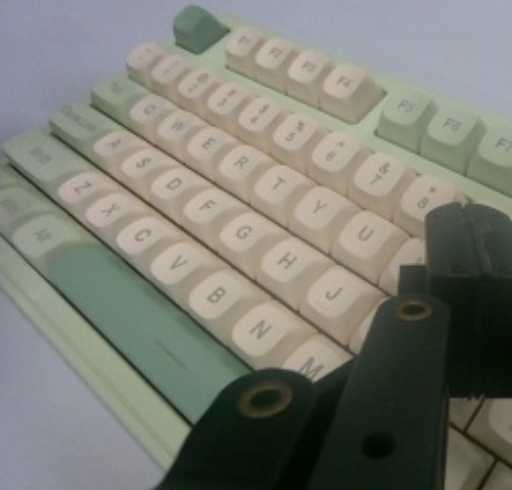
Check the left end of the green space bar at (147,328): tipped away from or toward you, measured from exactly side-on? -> away from me
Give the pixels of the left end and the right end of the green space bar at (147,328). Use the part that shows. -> (62,252) and (222,396)
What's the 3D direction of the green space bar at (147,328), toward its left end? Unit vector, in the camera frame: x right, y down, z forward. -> (-0.61, -0.42, 0.67)
